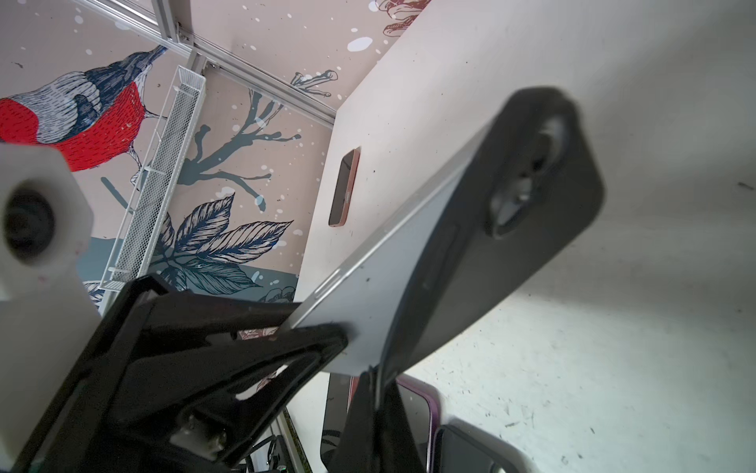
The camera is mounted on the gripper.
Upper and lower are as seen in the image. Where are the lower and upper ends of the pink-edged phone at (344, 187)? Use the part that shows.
(335, 227) and (353, 146)
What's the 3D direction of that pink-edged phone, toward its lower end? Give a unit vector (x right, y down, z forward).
x=-0.21, y=0.97, z=-0.10
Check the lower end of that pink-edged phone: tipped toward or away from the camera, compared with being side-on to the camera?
toward the camera
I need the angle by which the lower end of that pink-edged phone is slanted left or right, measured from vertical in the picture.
left by 12°
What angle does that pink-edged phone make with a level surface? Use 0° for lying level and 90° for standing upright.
1°
